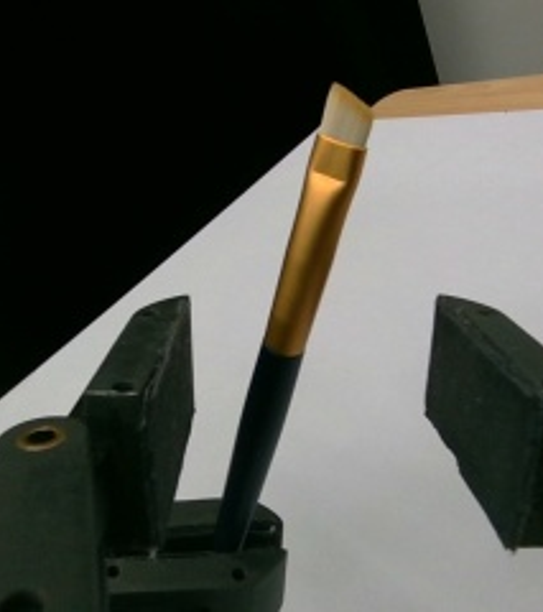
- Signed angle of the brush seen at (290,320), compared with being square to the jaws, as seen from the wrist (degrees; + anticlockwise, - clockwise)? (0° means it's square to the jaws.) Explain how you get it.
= Ends: lower (224,551); upper (356,89)
Axis, upper to lower (right, down, forward): x=-0.22, y=0.85, z=0.48
Fingers: x=-0.02, y=-0.30, z=0.96
Result: -12
